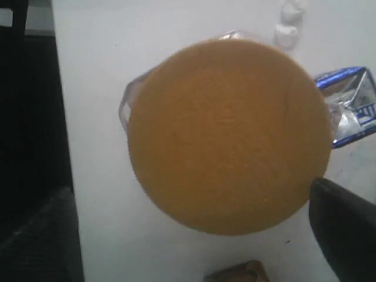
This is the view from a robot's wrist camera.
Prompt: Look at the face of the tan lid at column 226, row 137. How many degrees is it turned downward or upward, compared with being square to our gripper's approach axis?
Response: 14 degrees up

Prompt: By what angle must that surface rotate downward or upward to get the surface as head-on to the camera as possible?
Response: turn it 9 degrees up

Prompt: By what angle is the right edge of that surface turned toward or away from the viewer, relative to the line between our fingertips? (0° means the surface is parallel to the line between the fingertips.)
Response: 3 degrees toward

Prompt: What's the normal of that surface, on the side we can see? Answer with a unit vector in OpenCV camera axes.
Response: x=-0.04, y=0.16, z=-0.99

